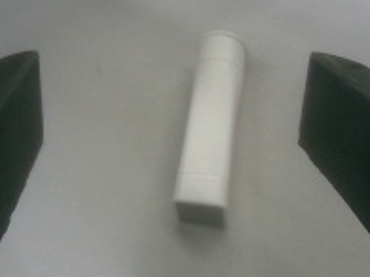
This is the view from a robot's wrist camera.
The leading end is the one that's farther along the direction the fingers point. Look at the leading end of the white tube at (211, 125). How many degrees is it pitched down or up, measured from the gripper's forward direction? up by 28 degrees
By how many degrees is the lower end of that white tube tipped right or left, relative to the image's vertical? left by 9 degrees
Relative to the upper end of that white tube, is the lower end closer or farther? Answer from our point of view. closer
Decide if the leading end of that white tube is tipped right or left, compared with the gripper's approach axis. right
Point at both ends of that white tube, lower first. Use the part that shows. (195, 223) and (225, 32)
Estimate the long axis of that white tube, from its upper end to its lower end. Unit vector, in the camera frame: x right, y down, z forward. x=-0.18, y=0.82, z=-0.54
